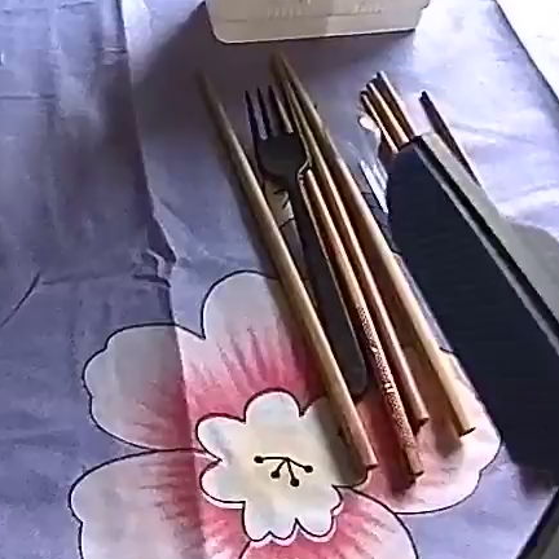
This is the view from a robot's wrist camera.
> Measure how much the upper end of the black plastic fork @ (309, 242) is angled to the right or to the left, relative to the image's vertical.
Left by 19°.
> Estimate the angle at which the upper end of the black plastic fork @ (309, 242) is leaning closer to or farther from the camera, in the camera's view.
Farther by 31°.
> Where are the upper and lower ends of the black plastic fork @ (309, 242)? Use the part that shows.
(255, 90) and (359, 395)
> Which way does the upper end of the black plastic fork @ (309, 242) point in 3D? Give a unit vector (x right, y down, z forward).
[-0.27, -0.84, 0.47]
